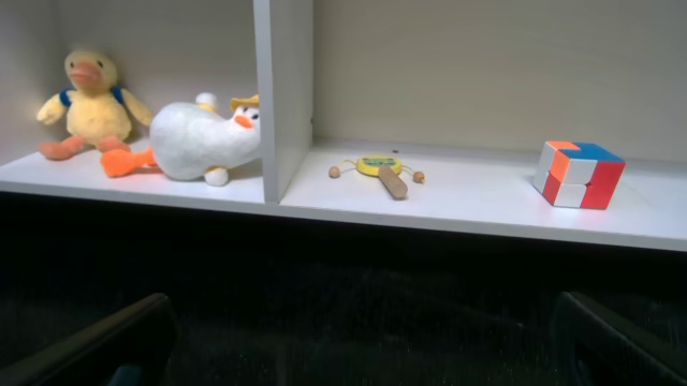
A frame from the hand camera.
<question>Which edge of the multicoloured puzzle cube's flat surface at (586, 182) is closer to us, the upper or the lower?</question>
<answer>The upper edge.</answer>
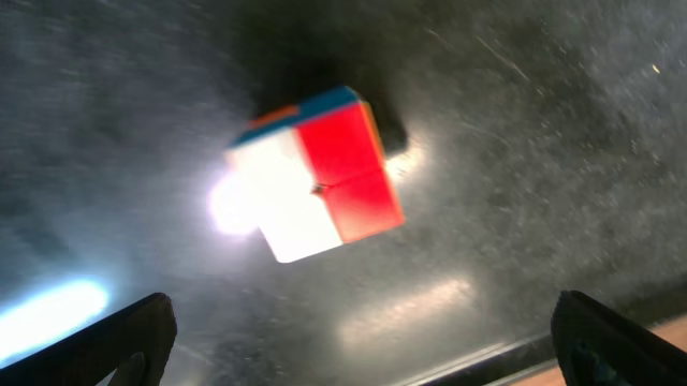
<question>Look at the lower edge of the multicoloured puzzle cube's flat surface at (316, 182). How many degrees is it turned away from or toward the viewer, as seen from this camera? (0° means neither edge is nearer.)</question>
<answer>Away from the viewer by 20°.</answer>
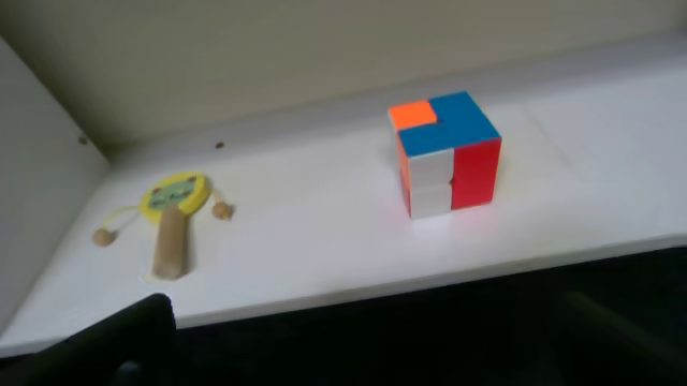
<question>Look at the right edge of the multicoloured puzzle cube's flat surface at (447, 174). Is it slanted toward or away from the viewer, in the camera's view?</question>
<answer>Away from the viewer.</answer>
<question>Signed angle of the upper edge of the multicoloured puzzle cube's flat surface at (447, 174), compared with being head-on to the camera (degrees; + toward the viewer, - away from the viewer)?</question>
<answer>44</answer>
